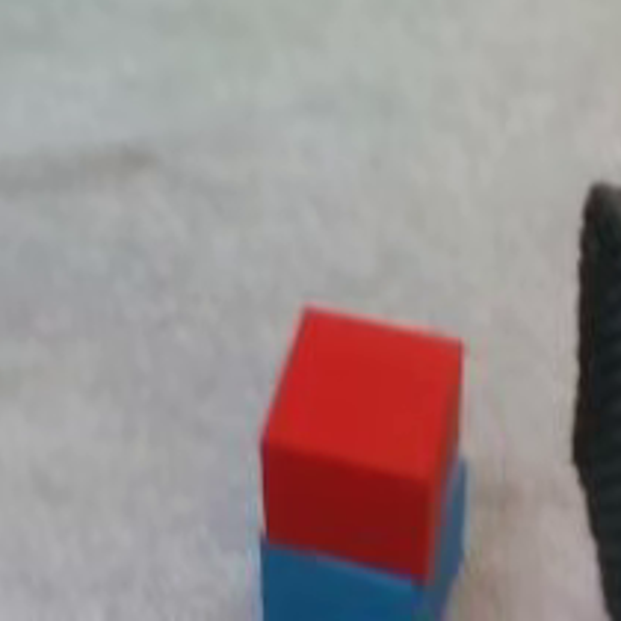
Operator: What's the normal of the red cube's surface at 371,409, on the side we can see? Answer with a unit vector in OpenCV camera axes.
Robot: [-0.02, -0.65, -0.76]
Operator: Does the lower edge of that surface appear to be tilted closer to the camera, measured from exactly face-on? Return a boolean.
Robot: true
